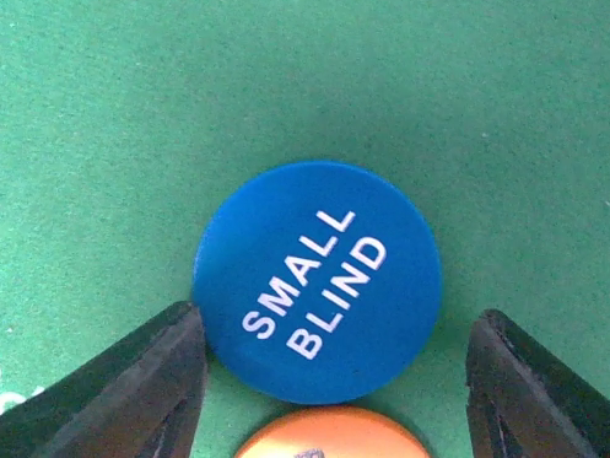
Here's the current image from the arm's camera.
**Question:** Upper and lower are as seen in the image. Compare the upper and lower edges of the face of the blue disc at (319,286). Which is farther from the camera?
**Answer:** The lower edge

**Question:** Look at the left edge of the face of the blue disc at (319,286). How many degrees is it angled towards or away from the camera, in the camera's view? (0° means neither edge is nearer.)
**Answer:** 0°

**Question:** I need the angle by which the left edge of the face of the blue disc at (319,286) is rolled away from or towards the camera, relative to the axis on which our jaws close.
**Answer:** 3° towards the camera

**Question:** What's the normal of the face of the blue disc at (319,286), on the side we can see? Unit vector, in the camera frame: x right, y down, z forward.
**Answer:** [-0.03, 0.23, -0.97]

